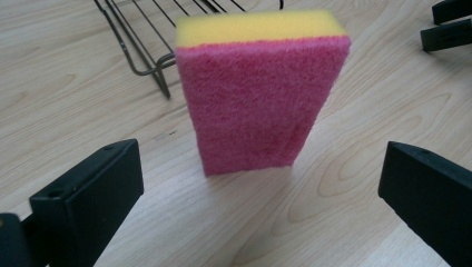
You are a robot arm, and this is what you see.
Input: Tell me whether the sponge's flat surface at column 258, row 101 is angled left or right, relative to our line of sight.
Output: Right.
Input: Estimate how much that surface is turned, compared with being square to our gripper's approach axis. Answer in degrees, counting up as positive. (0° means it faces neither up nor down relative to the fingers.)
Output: -41
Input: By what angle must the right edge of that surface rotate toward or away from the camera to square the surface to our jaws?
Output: Turn it 8° toward the camera.
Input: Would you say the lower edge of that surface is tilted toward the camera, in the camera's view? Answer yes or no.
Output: No.
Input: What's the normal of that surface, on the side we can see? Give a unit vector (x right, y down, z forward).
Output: x=0.13, y=0.84, z=-0.52
